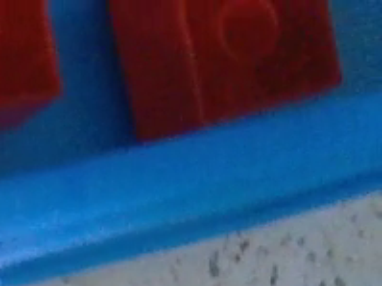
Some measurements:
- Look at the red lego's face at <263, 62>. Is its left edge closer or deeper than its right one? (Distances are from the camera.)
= Closer
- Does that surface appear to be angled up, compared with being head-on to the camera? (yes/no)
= Yes
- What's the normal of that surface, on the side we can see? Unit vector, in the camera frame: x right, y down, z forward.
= [0.49, -0.27, -0.83]
